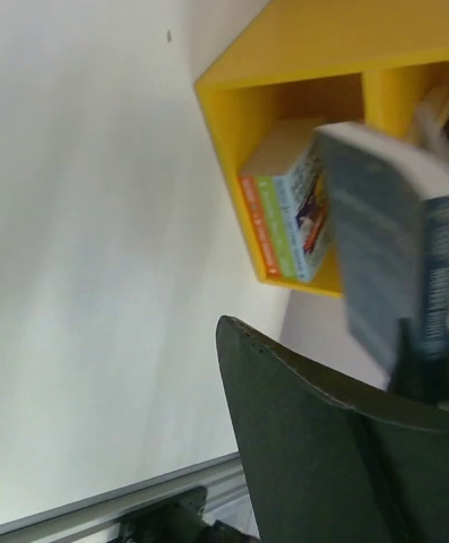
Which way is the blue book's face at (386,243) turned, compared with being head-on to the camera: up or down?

down

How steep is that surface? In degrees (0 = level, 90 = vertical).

42 degrees

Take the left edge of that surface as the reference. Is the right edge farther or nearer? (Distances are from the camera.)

nearer

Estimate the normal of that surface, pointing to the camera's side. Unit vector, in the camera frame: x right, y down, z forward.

(-0.96, 0.26, -0.05)

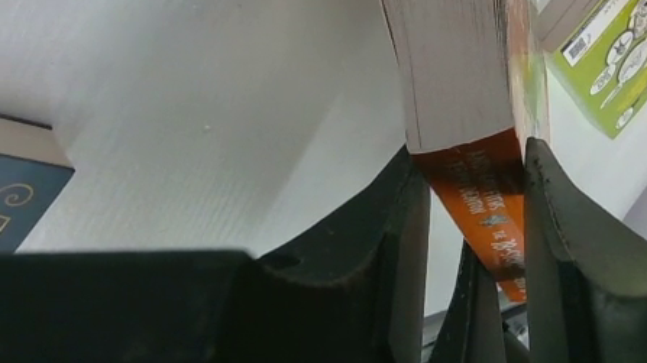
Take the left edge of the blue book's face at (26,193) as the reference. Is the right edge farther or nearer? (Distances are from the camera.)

farther

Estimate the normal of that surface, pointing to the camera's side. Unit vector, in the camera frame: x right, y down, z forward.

(0.51, 0.62, -0.60)

